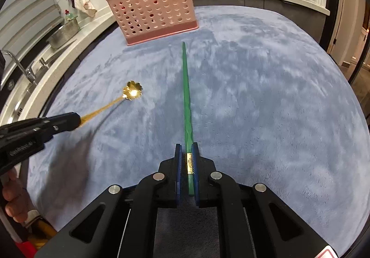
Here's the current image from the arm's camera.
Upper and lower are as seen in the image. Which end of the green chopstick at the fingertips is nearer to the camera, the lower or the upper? lower
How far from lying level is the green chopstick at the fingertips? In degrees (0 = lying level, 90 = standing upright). 3 deg
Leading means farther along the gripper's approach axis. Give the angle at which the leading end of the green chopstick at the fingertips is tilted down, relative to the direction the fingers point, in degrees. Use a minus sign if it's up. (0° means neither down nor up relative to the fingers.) -37
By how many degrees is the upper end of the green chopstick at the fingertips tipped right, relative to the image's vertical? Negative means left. -3
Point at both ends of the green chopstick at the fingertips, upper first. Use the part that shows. (183, 42) and (191, 195)
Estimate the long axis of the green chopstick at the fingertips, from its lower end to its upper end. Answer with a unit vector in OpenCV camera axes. x=-0.03, y=-0.85, z=0.52
